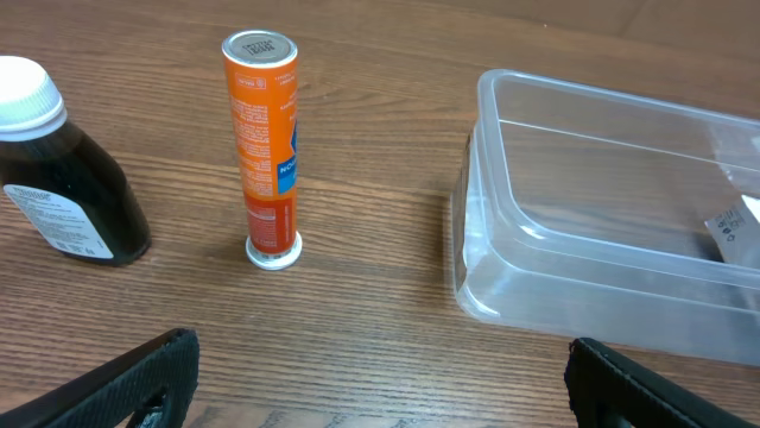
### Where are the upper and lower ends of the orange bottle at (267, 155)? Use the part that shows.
(258, 30) and (276, 269)

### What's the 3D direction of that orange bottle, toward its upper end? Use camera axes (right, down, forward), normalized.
[0.17, -0.61, -0.77]

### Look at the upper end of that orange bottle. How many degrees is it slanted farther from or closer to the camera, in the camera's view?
Closer by 48 deg.

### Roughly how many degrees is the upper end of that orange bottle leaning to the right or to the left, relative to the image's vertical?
Left by 5 deg.

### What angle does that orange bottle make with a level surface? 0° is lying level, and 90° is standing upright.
89 deg.

